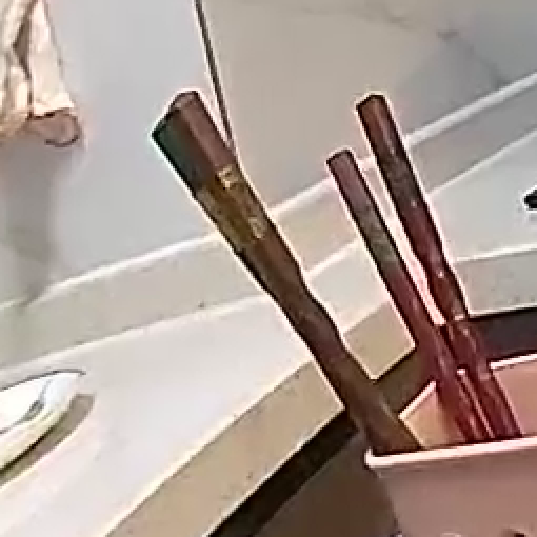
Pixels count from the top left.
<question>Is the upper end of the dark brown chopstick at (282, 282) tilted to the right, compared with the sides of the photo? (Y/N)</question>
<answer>N</answer>
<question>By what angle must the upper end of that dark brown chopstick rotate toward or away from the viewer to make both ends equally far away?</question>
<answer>turn it 7 deg away from the viewer</answer>
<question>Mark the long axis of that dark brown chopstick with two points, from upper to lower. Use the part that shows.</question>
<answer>(168, 104) and (404, 460)</answer>
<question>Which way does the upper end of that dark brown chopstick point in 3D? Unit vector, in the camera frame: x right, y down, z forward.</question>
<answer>(-0.57, -0.81, -0.11)</answer>
